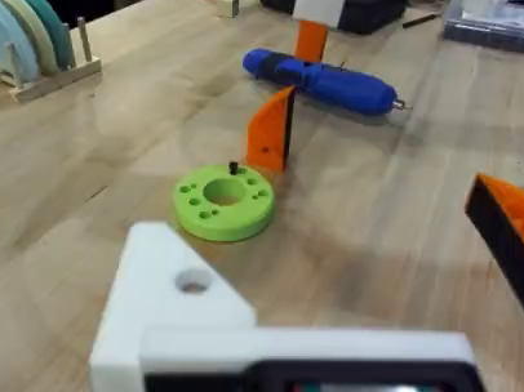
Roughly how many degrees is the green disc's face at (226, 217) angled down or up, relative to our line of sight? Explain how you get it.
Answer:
Normal (right, down, forward): x=0.05, y=-0.75, z=-0.66
Result: 46° up
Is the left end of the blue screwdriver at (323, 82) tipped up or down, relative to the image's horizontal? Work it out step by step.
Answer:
Ends: left (243, 57); right (404, 107)
Result: Up
